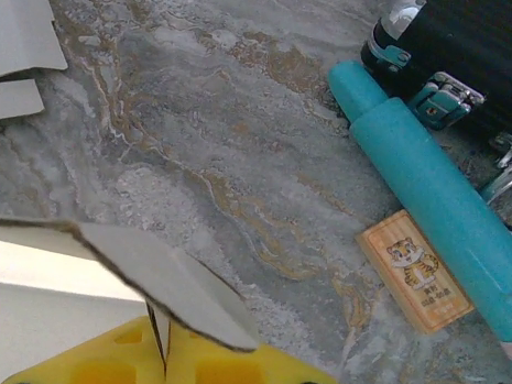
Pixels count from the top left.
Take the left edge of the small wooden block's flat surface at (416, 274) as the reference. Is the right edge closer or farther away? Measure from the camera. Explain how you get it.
Normal (right, down, forward): x=0.07, y=-0.20, z=-0.98
Result: farther away
